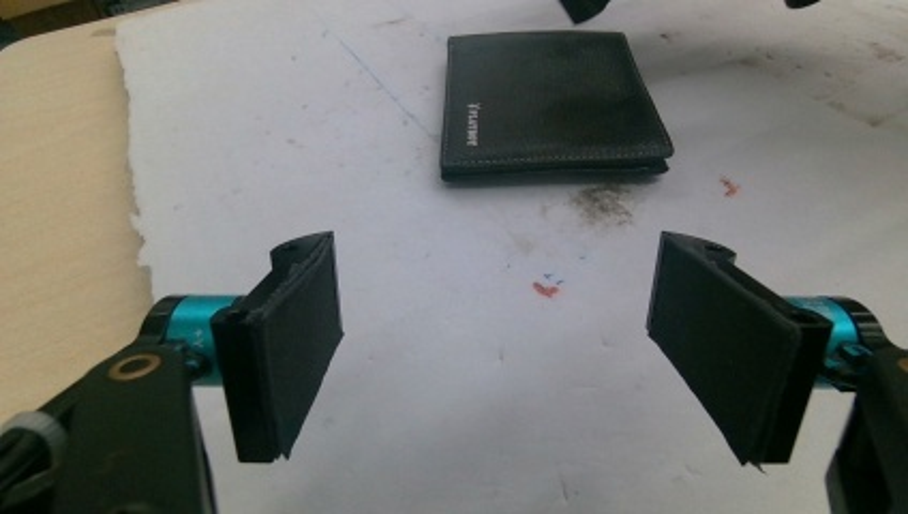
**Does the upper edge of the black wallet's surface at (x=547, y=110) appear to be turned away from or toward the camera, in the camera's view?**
Away.

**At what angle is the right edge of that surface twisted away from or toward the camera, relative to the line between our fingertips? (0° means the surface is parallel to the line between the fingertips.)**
4 deg toward.

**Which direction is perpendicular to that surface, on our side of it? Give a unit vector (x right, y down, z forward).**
[-0.06, -0.62, -0.78]

